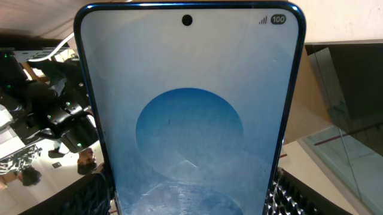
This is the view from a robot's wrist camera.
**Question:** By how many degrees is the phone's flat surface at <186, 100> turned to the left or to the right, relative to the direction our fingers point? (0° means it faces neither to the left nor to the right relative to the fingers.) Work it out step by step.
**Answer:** Normal (right, down, forward): [-0.04, 0.38, -0.93]
Fingers: [0.01, -0.44, 0.90]
Result: To the left by 2°.

